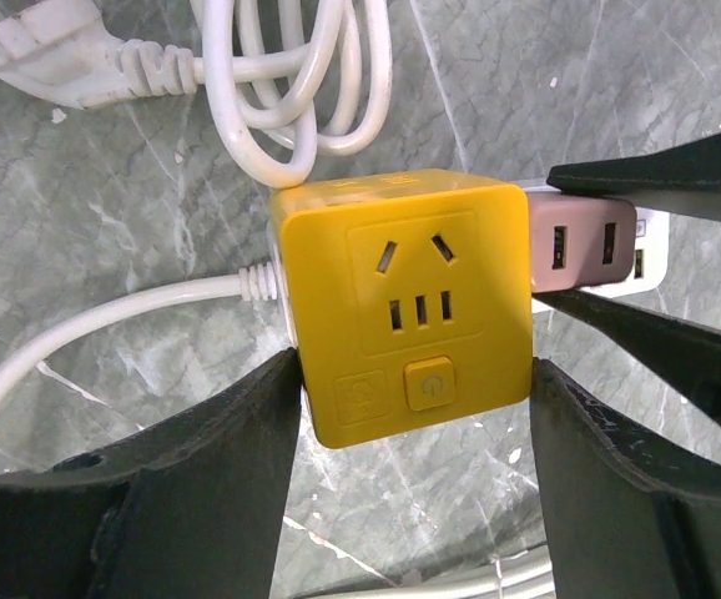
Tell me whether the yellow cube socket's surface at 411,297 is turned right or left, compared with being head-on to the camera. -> right
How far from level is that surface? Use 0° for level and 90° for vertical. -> 2°
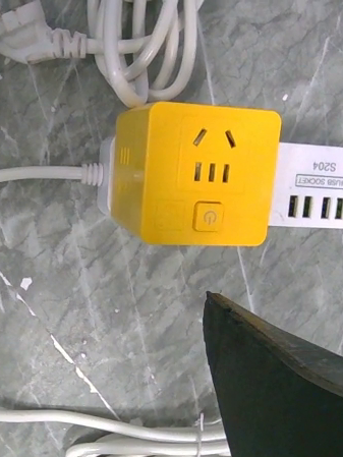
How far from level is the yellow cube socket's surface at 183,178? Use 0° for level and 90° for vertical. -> 3°
